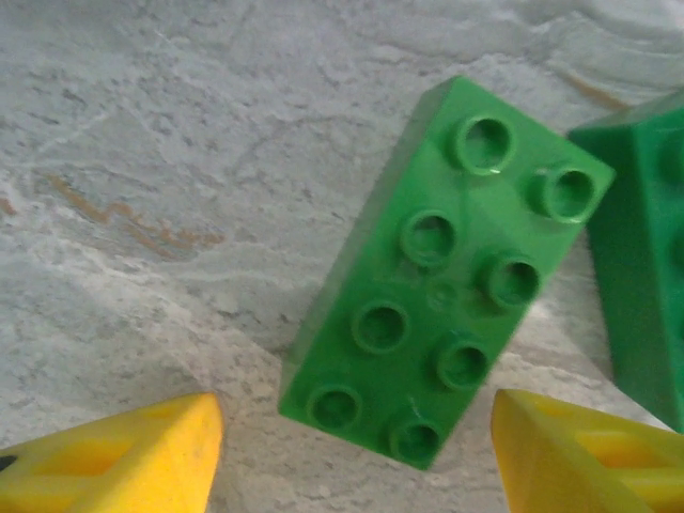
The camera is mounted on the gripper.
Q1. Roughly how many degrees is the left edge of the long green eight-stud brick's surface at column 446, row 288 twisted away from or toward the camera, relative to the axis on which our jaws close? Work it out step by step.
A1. Normal (right, down, forward): [0.05, 0.22, -0.97]
Line between the fingertips: [1.00, 0.00, -0.03]
Result: Toward by 4 degrees.

